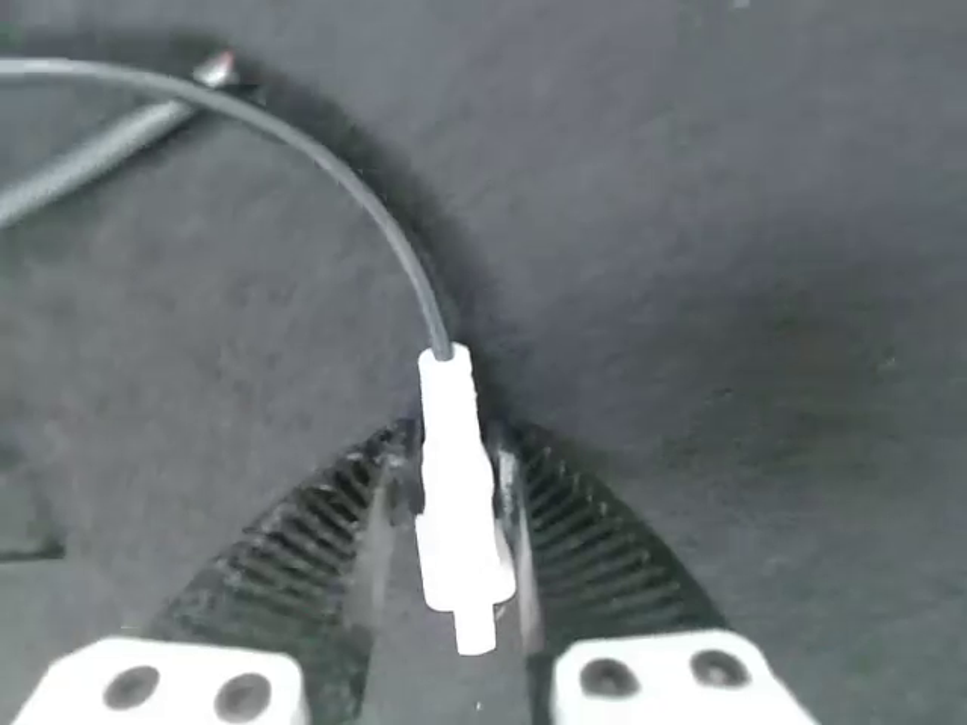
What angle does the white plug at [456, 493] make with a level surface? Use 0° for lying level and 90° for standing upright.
18°.
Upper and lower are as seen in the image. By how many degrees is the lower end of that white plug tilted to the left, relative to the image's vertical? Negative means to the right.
-3
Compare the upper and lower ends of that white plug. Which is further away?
The lower end.
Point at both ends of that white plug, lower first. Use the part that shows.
[465, 655] and [448, 345]
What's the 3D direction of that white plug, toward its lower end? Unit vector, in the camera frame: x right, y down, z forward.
[0.04, 0.96, 0.28]
